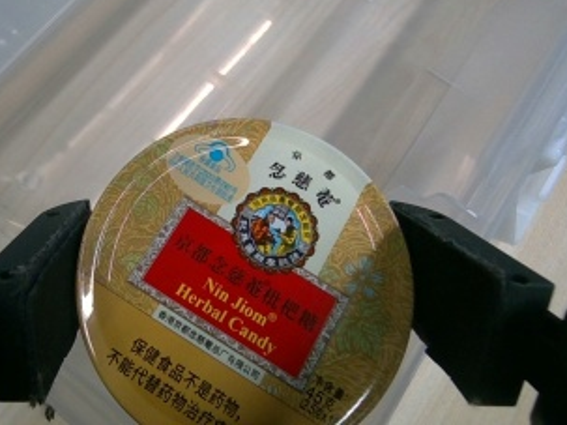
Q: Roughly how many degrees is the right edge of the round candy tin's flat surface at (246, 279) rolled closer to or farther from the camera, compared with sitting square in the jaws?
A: 1 deg farther from the camera.
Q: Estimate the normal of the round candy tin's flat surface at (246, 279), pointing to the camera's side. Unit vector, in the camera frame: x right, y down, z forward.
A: x=0.21, y=-0.12, z=-0.97
